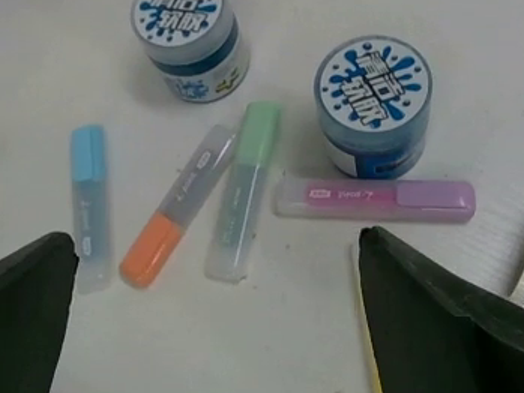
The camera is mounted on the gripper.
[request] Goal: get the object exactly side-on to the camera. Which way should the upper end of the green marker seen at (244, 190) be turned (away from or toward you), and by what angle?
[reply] turn it 10° toward me
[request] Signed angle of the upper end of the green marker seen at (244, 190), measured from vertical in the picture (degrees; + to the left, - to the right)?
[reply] -13
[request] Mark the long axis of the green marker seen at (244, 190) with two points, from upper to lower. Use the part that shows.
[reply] (265, 101) and (222, 280)
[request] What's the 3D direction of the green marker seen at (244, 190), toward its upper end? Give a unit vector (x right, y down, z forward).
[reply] [0.22, -0.96, 0.17]
